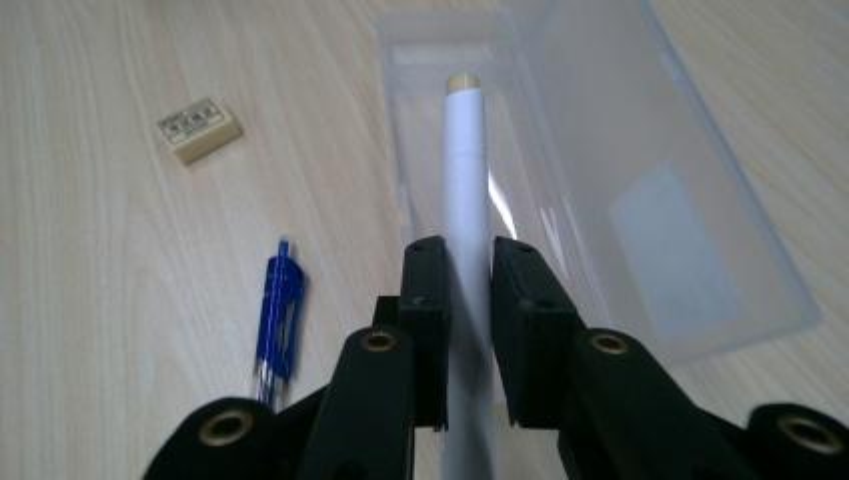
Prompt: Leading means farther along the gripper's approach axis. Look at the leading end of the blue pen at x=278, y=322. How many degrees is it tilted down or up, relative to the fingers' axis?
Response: 48 deg up

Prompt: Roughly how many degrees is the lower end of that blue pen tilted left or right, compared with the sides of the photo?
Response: 6 deg left

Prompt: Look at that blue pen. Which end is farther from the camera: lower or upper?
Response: upper

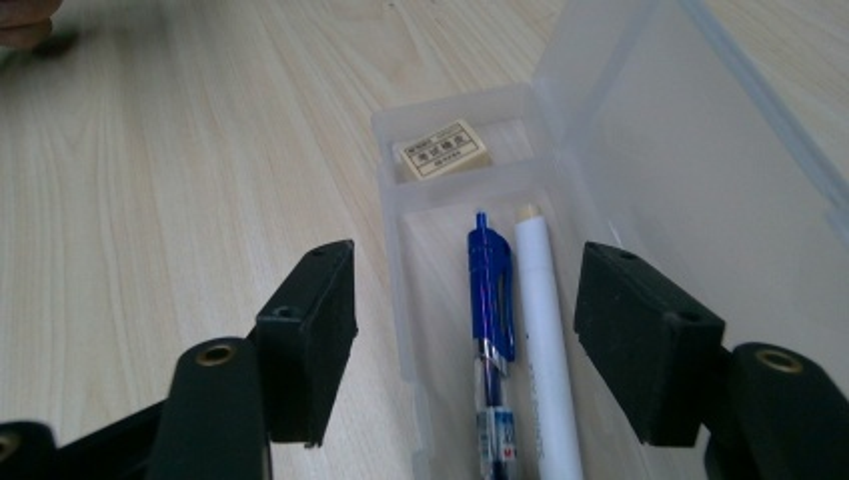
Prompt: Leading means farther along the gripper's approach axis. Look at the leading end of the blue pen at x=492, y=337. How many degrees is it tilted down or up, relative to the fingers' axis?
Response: 43 deg up

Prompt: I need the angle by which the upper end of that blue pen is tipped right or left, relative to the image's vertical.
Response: 1 deg left

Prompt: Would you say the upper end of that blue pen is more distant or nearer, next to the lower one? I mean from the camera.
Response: more distant

